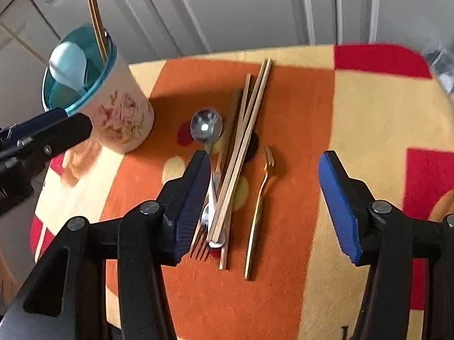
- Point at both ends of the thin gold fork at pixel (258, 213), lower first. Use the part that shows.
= (243, 279) and (272, 147)
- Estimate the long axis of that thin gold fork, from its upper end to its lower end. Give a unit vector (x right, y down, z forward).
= (-0.25, 0.93, -0.27)
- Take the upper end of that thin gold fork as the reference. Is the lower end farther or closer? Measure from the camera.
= Closer.
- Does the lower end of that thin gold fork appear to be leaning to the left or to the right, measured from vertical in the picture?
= Left.
